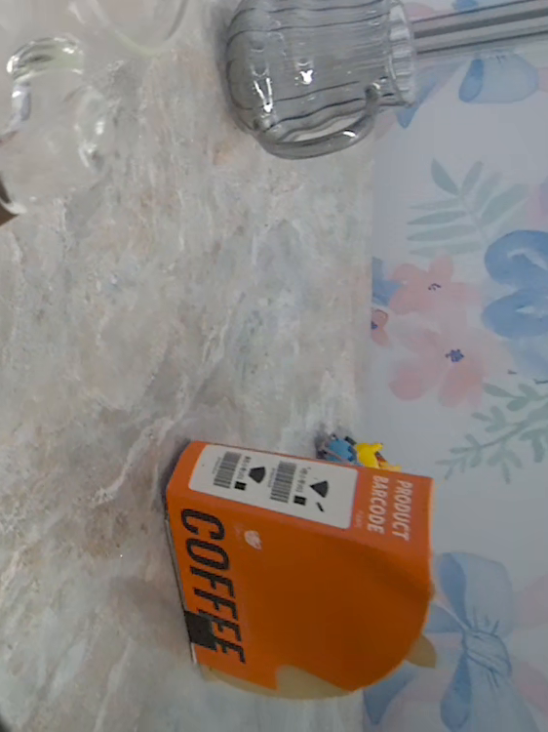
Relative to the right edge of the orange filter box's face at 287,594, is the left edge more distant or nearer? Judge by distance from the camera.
more distant

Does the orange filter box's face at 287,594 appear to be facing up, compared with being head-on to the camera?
no

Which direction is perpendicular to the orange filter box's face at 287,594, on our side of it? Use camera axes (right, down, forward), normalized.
[-0.24, 0.44, -0.86]

